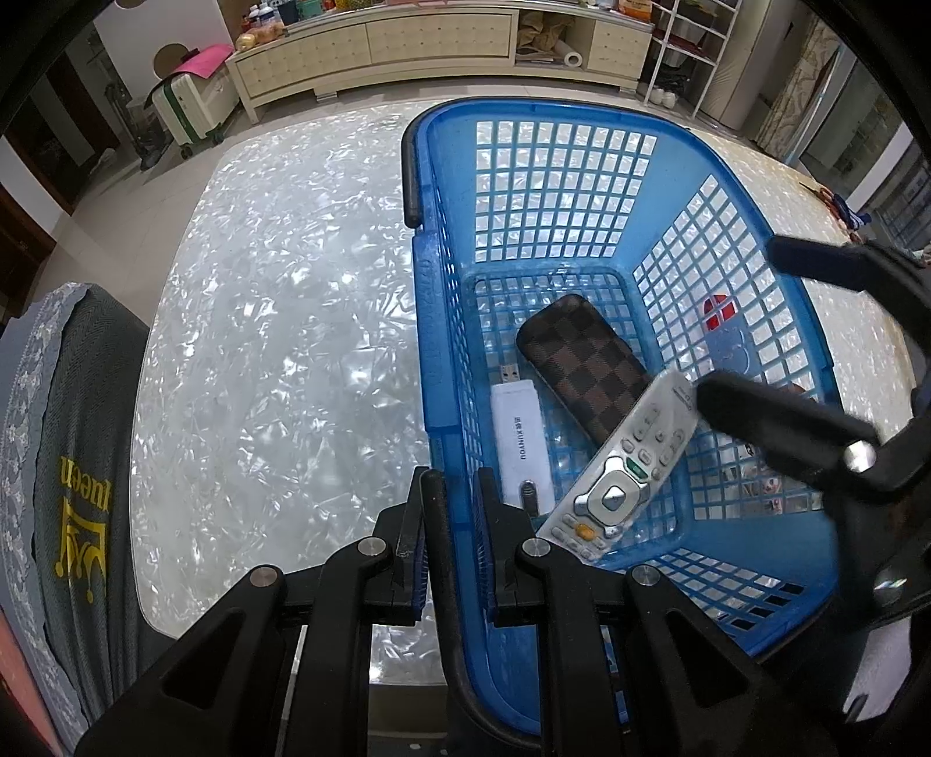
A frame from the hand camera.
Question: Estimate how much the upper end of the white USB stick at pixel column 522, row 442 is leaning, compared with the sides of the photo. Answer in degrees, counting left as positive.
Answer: 7

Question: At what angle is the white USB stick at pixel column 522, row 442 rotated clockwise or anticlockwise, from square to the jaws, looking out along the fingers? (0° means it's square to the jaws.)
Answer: 5 deg anticlockwise

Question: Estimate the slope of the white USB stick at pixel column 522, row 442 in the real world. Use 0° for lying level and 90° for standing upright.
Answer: 1 deg

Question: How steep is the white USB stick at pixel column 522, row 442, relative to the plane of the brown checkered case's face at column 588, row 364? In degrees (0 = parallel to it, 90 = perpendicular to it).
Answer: 1 deg

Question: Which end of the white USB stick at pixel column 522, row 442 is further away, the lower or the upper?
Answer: the upper end

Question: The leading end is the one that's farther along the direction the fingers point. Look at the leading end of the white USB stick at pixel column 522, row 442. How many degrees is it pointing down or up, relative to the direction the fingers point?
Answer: 56 deg up

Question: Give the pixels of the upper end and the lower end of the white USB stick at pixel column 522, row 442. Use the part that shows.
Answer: column 512, row 367 and column 529, row 517

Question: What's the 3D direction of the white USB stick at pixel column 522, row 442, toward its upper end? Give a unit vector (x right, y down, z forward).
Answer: [-0.08, -0.94, 0.34]

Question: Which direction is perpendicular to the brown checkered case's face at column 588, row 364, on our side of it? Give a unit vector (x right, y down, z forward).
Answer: [0.02, -0.32, -0.95]

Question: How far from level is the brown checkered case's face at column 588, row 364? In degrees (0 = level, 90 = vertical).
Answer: 1 deg

